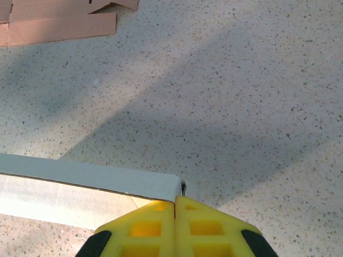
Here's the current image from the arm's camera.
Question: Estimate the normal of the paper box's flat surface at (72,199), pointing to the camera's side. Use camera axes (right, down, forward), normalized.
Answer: [-0.22, 0.45, -0.87]

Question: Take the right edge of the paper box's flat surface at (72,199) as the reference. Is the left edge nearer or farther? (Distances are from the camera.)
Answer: Farther

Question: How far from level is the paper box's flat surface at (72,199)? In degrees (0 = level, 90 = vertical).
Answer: 45 degrees

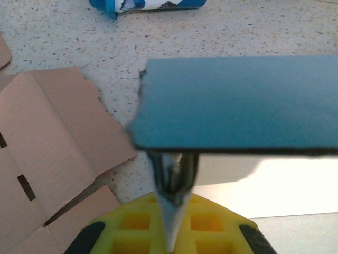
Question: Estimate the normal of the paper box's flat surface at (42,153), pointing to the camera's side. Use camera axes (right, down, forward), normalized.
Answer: [-0.16, -0.14, -0.98]

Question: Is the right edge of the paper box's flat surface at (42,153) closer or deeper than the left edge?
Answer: Closer

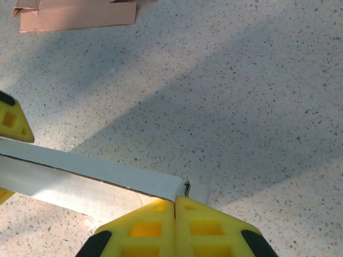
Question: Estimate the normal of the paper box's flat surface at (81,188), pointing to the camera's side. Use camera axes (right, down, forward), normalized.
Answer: [-0.38, 0.25, -0.89]

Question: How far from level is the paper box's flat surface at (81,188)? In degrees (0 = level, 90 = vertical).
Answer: 33 degrees

